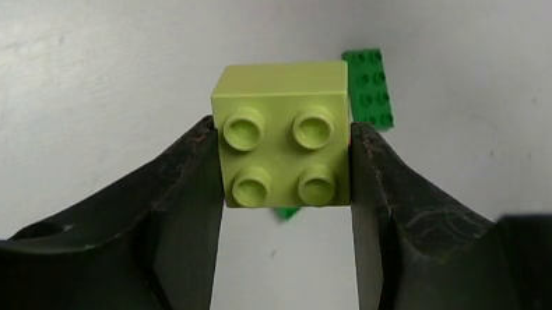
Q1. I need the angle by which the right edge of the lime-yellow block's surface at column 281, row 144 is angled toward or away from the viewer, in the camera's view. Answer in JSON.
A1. {"direction": "toward", "degrees": 5}

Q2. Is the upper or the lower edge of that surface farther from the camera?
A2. lower

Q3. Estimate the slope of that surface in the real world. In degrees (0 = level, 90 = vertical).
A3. 44 deg

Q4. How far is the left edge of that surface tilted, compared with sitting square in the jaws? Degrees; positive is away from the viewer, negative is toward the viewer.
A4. 1

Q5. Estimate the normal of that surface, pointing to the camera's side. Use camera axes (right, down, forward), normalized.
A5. x=-0.09, y=0.46, z=-0.89

